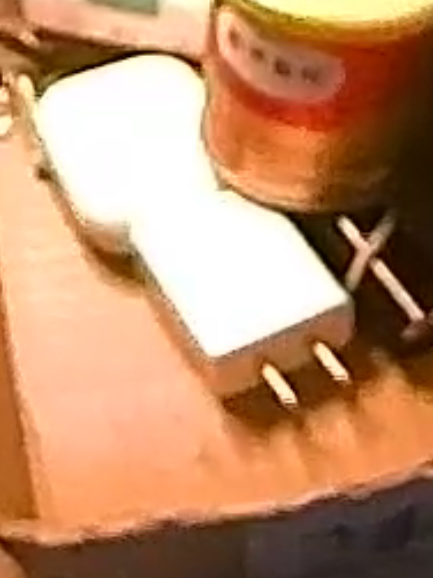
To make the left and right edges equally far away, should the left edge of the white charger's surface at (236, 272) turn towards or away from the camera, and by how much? Turn it towards the camera by 6°
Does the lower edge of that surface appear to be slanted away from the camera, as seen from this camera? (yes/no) No
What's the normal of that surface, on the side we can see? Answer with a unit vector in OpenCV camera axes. (-0.10, -0.53, -0.84)
